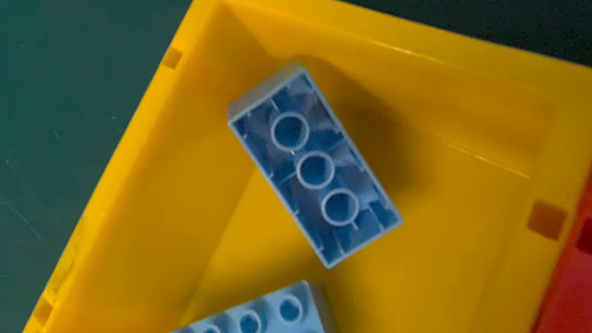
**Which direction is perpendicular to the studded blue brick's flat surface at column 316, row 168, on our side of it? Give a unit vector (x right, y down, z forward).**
(-0.04, 0.06, -1.00)

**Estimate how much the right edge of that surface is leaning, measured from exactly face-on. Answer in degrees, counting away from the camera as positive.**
0

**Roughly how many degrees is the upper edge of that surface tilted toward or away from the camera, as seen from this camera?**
Toward by 4°

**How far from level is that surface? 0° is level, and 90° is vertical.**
23°

